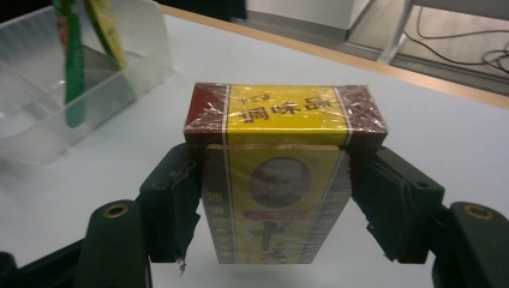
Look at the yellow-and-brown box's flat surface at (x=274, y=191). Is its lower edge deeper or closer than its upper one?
deeper

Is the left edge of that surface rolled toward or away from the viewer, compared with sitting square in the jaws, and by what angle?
toward the viewer by 1 deg

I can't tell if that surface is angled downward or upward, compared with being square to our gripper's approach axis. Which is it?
downward

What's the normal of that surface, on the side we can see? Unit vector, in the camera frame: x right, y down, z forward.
[0.02, 0.72, -0.70]

